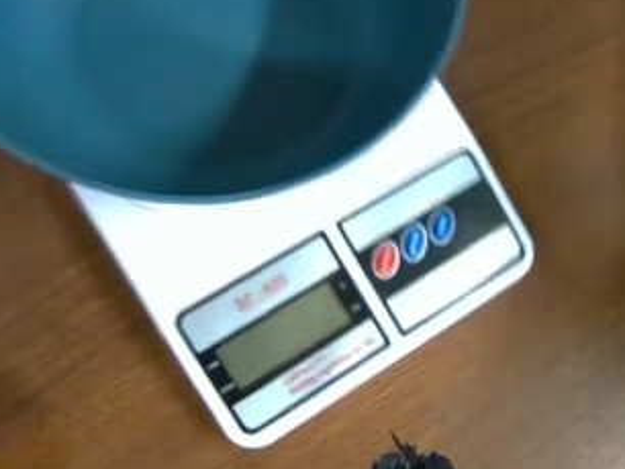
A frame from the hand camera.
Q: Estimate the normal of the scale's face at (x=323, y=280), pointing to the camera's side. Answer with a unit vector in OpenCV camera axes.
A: (0.10, -0.10, -0.99)
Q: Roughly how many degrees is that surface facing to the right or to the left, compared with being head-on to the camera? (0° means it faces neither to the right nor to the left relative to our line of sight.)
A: 7° to the right
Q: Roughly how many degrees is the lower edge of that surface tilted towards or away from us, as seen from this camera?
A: 2° towards us
